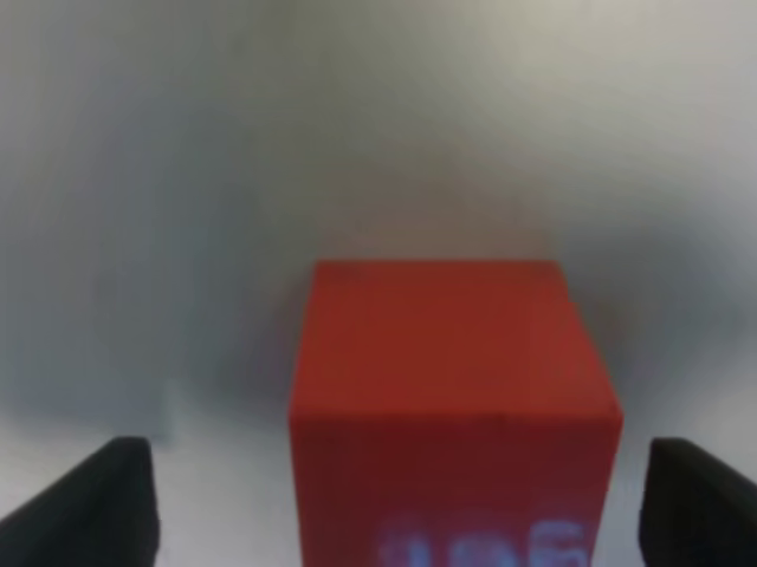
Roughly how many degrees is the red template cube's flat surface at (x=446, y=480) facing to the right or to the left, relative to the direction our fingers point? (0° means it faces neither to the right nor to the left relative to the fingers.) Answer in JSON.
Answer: {"direction": "none", "degrees": 0}
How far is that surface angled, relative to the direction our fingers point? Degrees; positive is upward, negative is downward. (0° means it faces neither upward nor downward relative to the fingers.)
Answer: -4
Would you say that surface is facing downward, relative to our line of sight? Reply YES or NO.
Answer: YES
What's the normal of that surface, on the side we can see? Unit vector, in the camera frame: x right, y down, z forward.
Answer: [-0.01, 0.45, -0.89]
